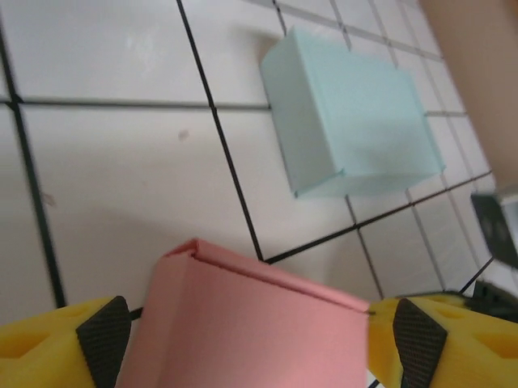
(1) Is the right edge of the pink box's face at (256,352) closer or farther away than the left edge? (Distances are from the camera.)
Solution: farther away
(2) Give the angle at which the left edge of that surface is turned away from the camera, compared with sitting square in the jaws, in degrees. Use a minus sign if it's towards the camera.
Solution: -36
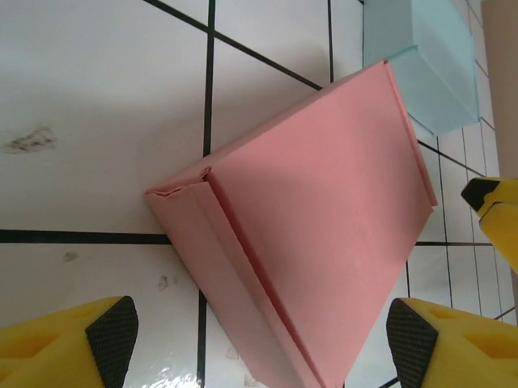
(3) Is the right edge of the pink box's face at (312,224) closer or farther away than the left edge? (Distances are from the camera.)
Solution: farther away
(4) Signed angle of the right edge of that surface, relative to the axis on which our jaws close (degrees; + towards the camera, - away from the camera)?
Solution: -42
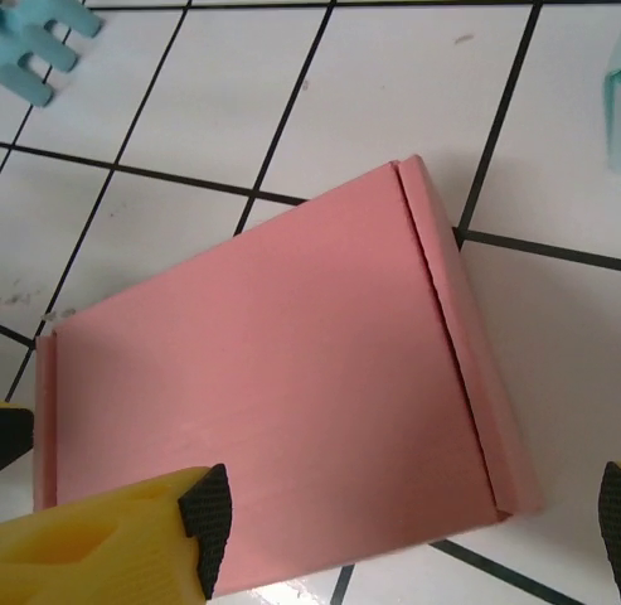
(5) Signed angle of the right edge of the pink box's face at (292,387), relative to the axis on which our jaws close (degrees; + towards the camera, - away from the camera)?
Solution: 20
